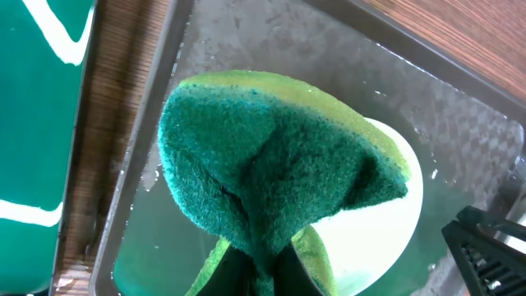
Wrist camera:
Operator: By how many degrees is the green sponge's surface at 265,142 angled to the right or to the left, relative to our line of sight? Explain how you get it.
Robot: Normal (right, down, forward): [-0.05, 0.23, -0.97]
Result: 2 degrees left
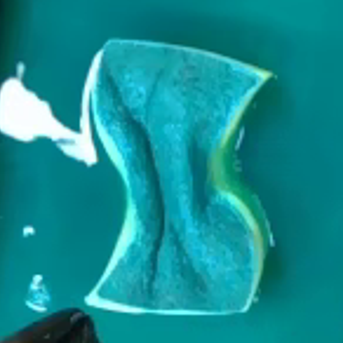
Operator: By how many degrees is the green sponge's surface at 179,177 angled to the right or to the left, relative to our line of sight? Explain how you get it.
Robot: Normal (right, down, forward): [-0.13, 0.08, -0.99]
Result: 7 degrees left
